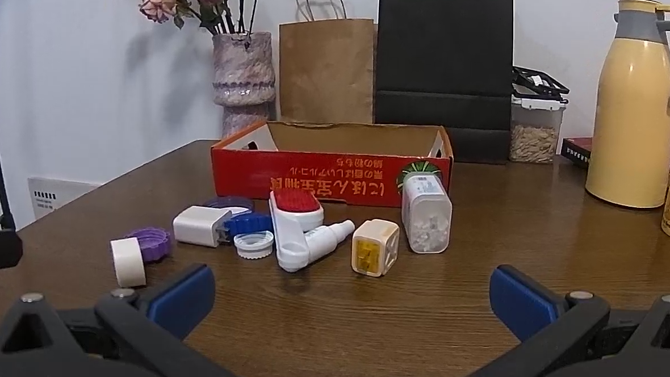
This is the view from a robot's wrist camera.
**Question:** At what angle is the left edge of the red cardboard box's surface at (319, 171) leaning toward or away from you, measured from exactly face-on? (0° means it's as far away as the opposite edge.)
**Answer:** Away from me by 13°

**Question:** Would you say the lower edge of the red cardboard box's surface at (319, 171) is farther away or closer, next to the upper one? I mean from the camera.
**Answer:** Farther away

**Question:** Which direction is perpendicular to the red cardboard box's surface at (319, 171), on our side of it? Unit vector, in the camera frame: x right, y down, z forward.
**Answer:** x=-0.18, y=0.37, z=-0.91

